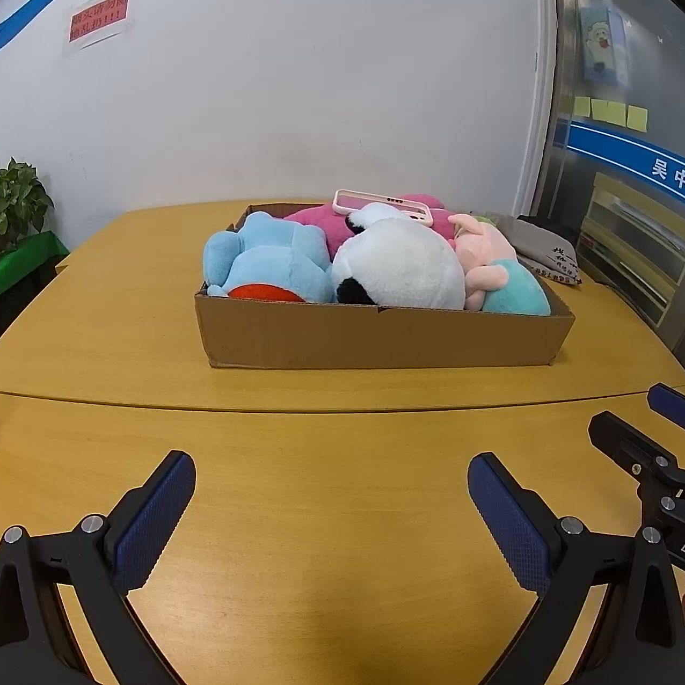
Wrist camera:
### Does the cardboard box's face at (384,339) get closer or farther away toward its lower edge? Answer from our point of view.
farther away

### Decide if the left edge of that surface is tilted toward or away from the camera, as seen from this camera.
toward

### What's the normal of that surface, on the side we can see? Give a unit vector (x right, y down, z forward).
x=0.10, y=0.66, z=-0.74

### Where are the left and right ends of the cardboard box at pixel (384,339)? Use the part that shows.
(193,337) and (574,345)

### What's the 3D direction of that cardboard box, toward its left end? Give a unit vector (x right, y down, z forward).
x=-0.99, y=-0.01, z=-0.15

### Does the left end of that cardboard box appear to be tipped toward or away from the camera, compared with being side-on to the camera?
toward

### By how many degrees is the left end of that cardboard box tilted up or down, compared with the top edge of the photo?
up by 1°

